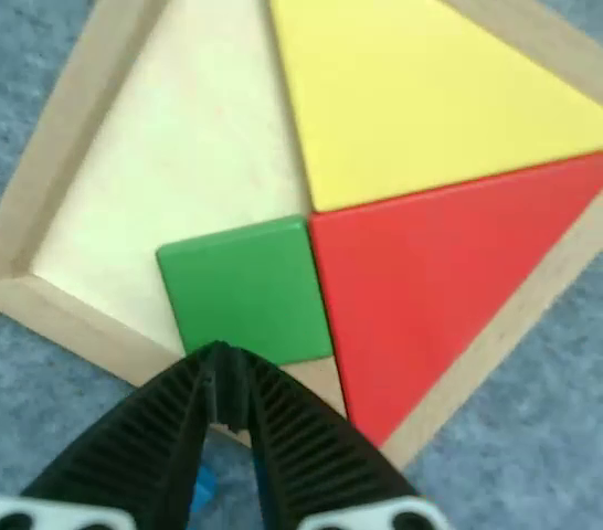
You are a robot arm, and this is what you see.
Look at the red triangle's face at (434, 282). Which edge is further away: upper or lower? Lower
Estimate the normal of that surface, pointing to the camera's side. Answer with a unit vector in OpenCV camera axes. x=0.02, y=0.27, z=-0.96
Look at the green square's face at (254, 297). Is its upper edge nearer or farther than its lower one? Nearer
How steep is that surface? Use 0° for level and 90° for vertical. 2 degrees
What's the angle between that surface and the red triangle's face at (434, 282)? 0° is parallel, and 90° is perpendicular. 2 degrees
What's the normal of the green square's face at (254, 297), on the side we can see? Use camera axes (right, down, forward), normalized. x=0.00, y=0.29, z=-0.96
